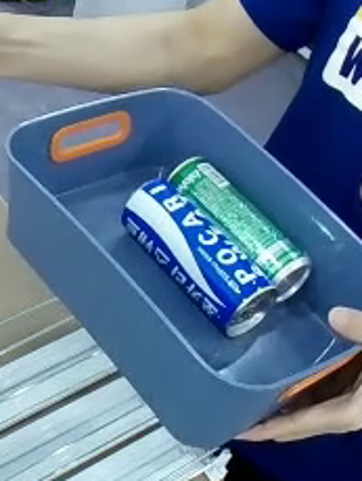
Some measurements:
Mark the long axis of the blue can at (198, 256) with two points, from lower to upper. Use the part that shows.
(259, 322) and (135, 192)
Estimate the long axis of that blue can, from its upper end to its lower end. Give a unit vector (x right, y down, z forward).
(0.63, 0.66, -0.42)
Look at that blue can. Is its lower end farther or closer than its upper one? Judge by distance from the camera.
closer
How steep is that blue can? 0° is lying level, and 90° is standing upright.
1 degree
